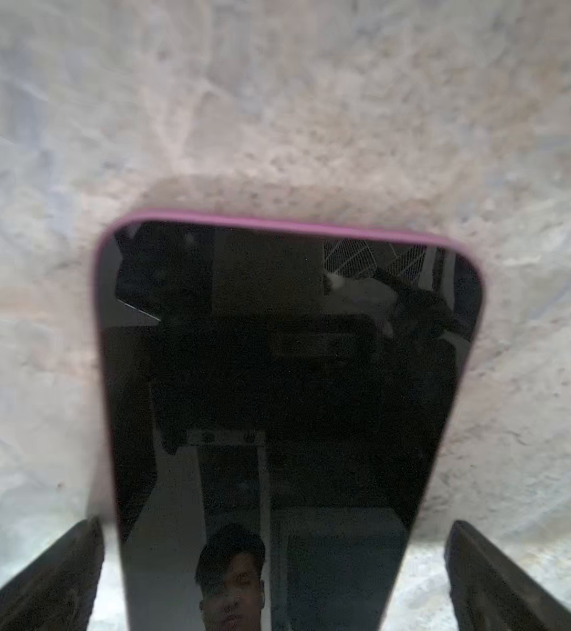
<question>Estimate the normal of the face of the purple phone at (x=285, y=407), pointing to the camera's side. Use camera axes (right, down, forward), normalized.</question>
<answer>[0.07, 0.32, -0.94]</answer>
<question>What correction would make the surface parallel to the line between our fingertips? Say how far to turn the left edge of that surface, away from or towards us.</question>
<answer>0 degrees</answer>
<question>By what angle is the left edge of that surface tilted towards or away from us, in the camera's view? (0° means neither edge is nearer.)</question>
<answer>4 degrees towards us</answer>
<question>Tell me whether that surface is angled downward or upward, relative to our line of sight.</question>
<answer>downward</answer>
